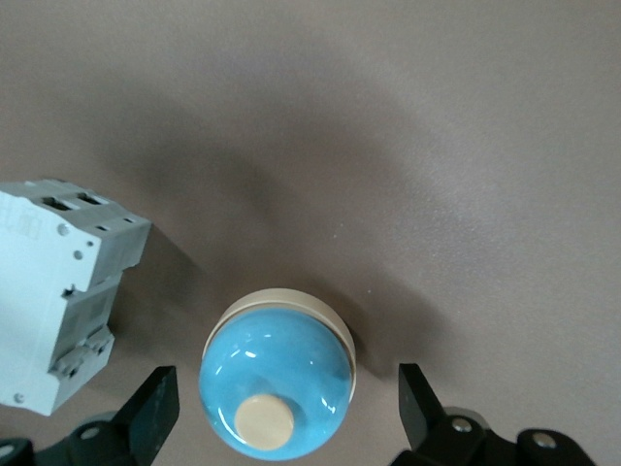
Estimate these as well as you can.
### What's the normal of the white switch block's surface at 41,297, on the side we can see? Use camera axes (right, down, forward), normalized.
x=-0.05, y=0.19, z=-0.98

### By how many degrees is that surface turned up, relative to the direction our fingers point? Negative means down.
-5

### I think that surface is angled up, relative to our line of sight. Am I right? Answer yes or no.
No

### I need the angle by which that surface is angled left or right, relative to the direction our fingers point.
3° left

